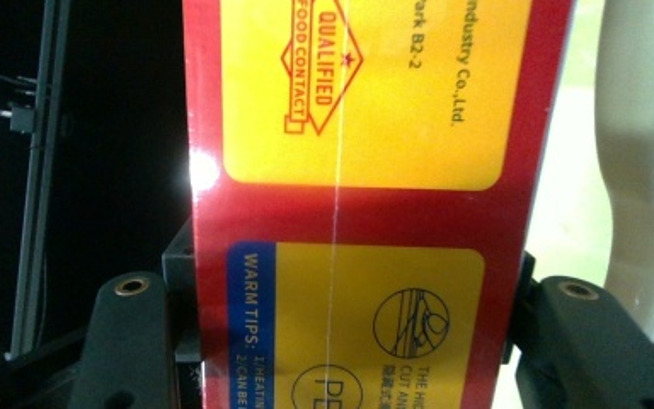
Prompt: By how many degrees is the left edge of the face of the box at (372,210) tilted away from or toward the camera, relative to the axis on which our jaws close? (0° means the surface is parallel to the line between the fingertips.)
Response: 3° away from the camera

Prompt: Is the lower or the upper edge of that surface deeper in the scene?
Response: The lower edge

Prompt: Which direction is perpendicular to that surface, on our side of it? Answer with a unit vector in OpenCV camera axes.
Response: (0.04, 0.26, -0.97)

